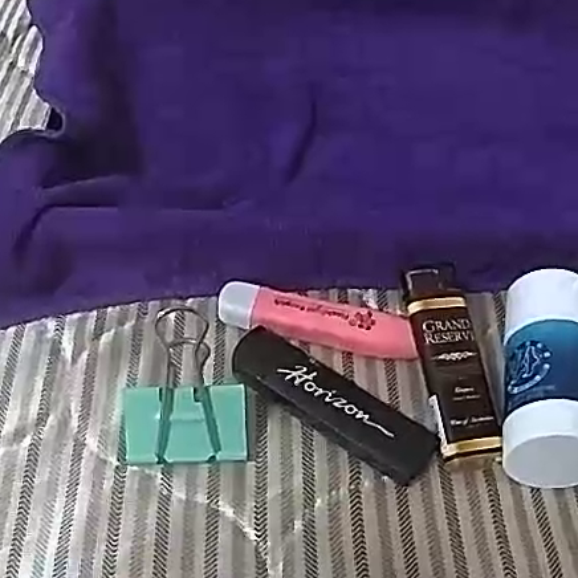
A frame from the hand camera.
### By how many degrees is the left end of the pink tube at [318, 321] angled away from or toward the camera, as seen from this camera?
3° away

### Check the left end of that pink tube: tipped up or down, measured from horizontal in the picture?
up

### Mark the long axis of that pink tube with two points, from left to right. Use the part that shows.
[218, 299] and [419, 342]

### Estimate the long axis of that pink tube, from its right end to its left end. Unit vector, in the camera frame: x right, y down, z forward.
x=-0.97, y=-0.21, z=0.09

